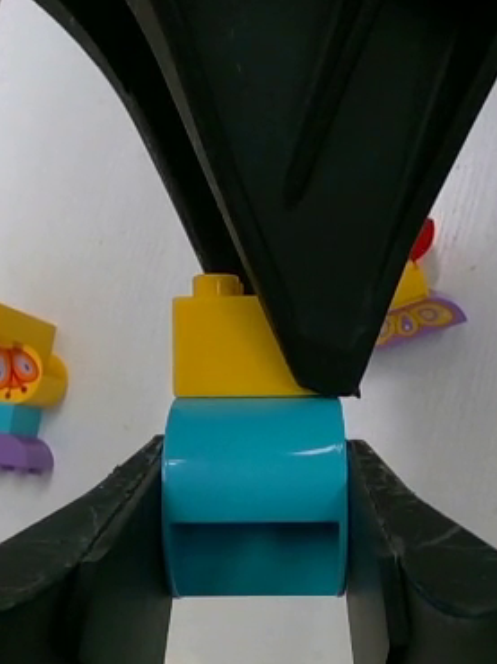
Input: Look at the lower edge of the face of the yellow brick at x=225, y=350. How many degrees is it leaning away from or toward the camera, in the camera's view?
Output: 1° toward
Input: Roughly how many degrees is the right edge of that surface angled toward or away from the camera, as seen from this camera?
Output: 5° toward
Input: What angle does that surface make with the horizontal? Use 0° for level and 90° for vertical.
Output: 17°
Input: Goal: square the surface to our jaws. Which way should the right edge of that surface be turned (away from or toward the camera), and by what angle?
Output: 0°
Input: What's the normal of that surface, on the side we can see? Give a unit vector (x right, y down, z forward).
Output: x=-0.05, y=-0.04, z=-1.00
